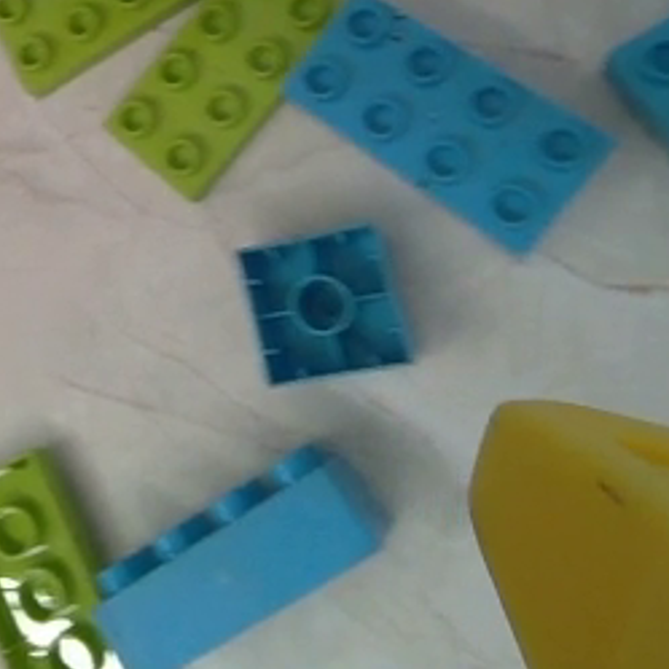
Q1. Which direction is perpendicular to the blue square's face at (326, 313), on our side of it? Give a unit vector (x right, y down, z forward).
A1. (-0.16, -0.04, -0.99)

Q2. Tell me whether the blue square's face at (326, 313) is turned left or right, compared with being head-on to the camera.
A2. left

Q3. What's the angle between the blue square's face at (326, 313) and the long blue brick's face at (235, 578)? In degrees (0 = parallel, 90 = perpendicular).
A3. 5 degrees

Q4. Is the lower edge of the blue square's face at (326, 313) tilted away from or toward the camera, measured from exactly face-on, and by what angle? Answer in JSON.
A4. {"direction": "toward", "degrees": 3}

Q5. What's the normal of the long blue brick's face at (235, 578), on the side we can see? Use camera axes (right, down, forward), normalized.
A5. (-0.10, 0.03, -0.99)

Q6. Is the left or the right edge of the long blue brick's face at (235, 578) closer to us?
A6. the right edge

